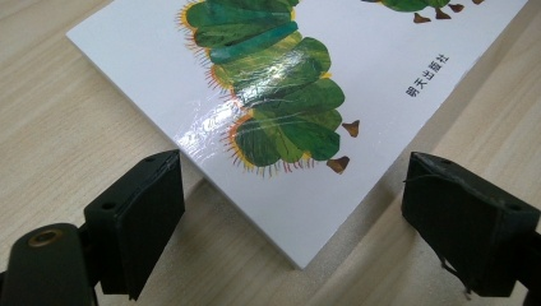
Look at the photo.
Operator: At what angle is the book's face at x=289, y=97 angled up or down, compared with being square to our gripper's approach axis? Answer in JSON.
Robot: {"direction": "up", "degrees": 39}
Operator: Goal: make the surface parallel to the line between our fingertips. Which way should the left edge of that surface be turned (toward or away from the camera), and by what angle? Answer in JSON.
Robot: {"turn": "toward", "degrees": 1}
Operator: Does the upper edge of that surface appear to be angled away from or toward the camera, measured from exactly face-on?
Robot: away
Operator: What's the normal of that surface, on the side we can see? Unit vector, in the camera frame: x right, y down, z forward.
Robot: x=-0.01, y=-0.36, z=-0.93
